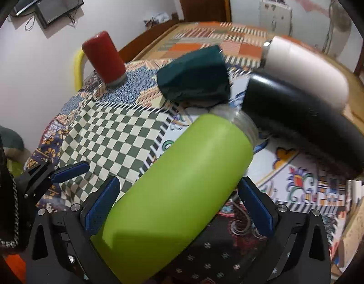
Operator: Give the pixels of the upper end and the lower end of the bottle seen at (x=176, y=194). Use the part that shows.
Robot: (x=243, y=112) and (x=101, y=264)
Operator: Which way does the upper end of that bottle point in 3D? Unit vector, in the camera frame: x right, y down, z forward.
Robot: [0.66, -0.70, 0.29]
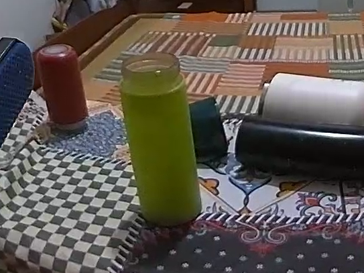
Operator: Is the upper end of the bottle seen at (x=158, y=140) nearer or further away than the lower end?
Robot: nearer
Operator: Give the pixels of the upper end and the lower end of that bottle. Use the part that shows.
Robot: (x=148, y=54) and (x=171, y=226)
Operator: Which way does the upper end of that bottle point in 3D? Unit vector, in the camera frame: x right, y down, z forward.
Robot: [-0.08, -0.87, -0.48]
